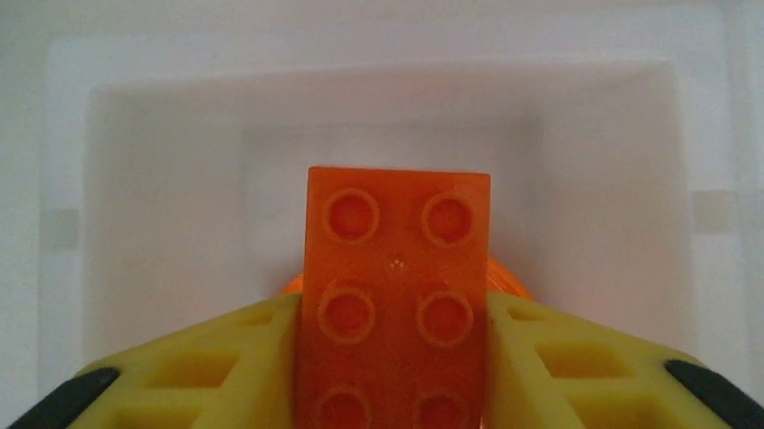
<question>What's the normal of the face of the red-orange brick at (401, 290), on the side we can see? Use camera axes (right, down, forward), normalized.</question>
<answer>(0.01, 0.10, -1.00)</answer>
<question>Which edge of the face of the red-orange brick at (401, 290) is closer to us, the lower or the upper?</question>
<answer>Upper</answer>
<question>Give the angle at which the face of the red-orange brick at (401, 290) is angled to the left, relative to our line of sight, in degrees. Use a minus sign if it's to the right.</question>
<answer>-3</answer>
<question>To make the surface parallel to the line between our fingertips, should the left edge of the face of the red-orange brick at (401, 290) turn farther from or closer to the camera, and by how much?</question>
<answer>Turn it farther from the camera by 1 degree</answer>
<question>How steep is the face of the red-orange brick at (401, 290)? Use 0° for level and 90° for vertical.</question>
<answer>4 degrees</answer>
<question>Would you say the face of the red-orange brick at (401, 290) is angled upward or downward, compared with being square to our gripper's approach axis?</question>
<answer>Up</answer>
